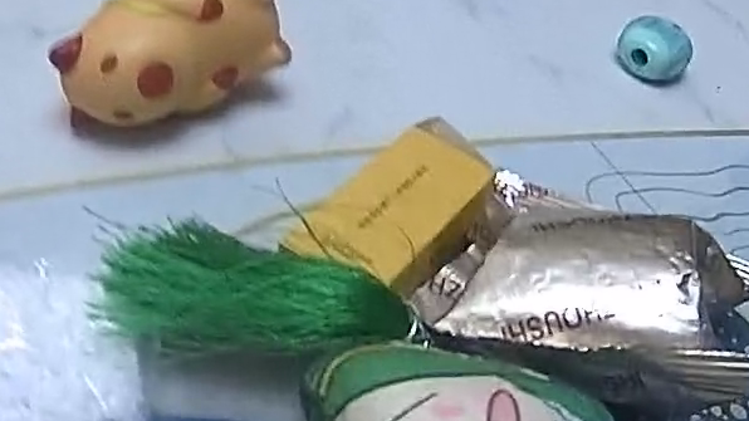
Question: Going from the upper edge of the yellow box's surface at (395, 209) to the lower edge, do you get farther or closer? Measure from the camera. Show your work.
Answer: Normal (right, down, forward): x=0.22, y=-0.72, z=-0.66
Result: Closer.

